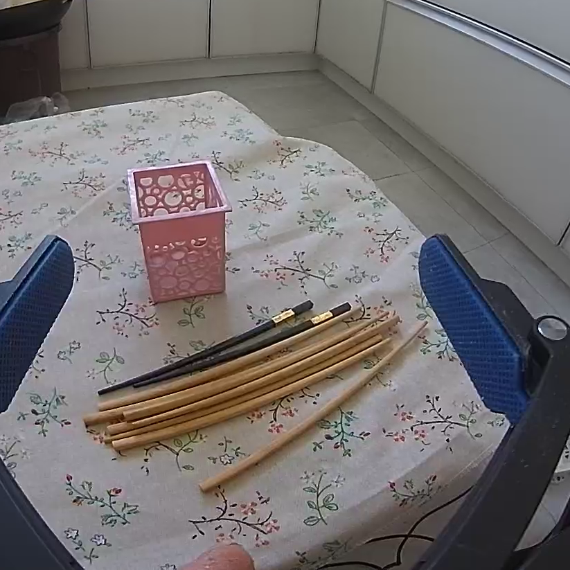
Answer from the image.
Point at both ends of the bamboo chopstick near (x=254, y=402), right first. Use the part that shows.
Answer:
(x=388, y=339) and (x=112, y=446)
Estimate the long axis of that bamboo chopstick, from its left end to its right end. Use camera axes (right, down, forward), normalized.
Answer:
x=0.87, y=-0.31, z=0.39
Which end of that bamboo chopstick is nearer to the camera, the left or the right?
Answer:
the left end
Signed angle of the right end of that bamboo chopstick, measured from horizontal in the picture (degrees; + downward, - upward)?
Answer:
-21
